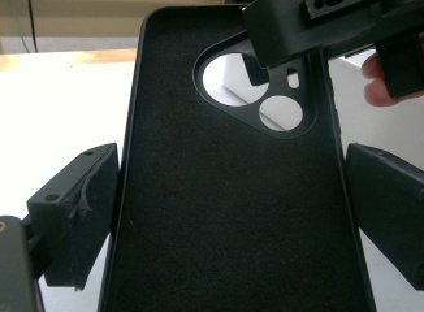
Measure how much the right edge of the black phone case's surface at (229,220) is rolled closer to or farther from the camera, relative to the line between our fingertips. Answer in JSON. {"direction": "closer", "degrees": 1}
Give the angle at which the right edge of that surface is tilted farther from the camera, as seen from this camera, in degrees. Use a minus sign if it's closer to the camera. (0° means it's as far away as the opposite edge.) 5
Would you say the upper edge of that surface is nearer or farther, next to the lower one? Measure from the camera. Farther.
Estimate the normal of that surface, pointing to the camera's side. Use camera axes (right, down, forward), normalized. [0.02, -0.49, -0.87]
